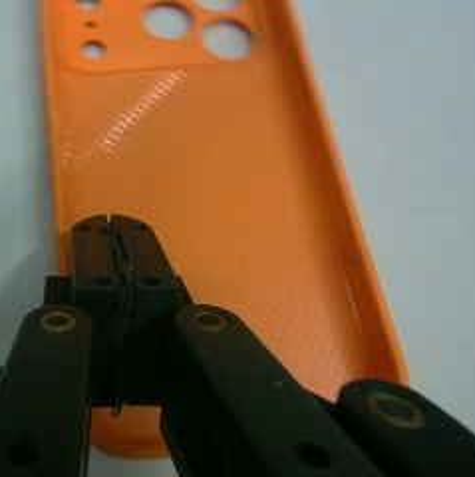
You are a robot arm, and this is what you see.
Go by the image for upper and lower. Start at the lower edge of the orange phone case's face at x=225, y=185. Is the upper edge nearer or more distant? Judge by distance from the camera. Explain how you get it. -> Normal (right, down, forward): [0.32, -0.33, -0.89]
Result: more distant
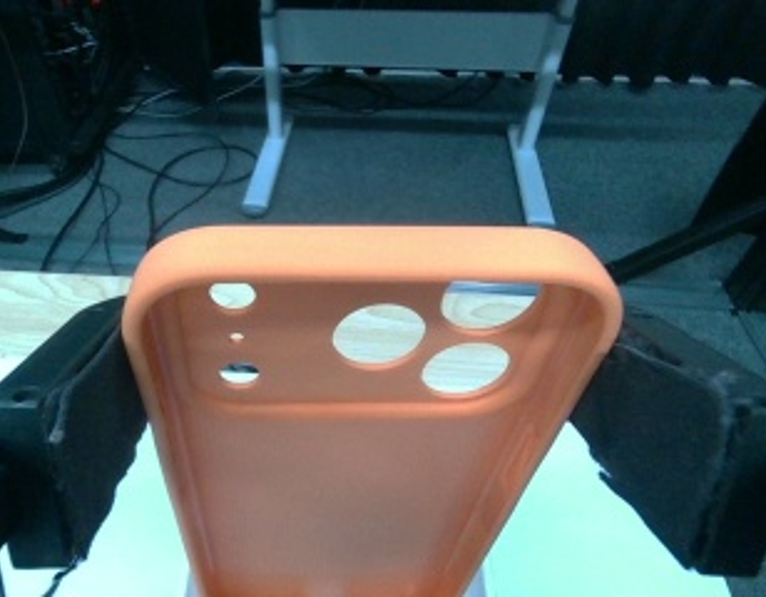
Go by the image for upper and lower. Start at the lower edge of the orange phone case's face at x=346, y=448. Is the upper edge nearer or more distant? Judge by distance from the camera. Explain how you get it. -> Normal (right, down, forward): [0.12, 0.60, -0.79]
Result: nearer
